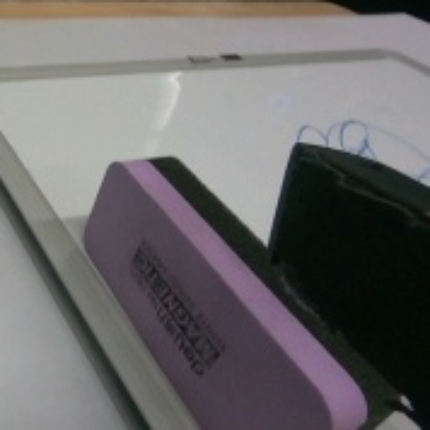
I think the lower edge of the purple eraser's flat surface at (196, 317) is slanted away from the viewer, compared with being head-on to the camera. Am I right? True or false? True
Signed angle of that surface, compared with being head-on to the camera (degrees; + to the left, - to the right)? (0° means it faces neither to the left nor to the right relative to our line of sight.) 48
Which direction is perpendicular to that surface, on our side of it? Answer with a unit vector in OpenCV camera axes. (-0.69, 0.11, -0.71)
